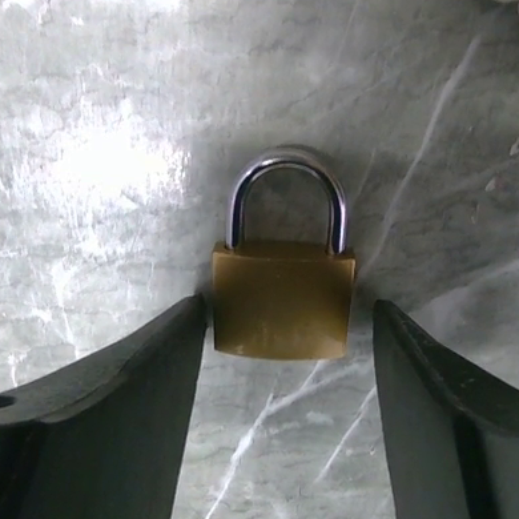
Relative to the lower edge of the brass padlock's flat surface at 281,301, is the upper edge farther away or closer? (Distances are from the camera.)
closer

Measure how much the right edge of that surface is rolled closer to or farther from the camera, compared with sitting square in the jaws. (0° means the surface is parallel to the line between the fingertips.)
1 deg farther

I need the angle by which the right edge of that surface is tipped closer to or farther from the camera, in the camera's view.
3 deg closer

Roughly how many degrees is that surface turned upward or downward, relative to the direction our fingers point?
31 deg up

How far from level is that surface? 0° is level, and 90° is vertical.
7 deg

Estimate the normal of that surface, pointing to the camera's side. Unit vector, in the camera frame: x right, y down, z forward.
x=-0.08, y=0.37, z=-0.92

